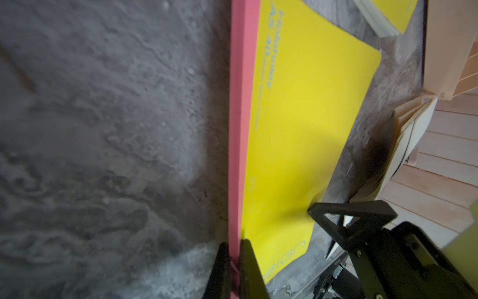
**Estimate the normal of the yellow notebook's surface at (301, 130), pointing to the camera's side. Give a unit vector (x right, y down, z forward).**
(0.62, 0.34, -0.71)

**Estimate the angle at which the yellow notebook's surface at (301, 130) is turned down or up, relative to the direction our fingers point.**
0°

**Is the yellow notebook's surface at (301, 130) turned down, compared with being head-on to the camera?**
Yes

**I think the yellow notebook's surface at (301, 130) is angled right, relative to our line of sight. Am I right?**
Yes

